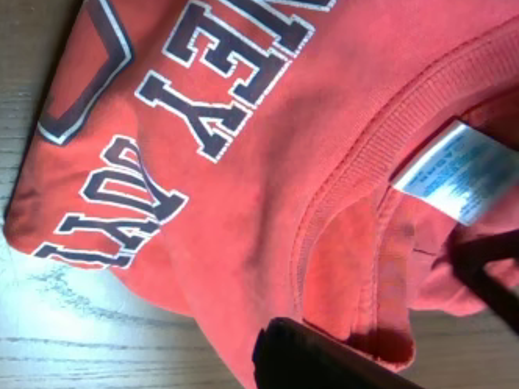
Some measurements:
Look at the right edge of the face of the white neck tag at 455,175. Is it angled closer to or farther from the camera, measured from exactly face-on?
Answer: farther
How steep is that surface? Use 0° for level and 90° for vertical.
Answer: 9°
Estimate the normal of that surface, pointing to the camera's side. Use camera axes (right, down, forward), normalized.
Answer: x=0.27, y=0.43, z=-0.86
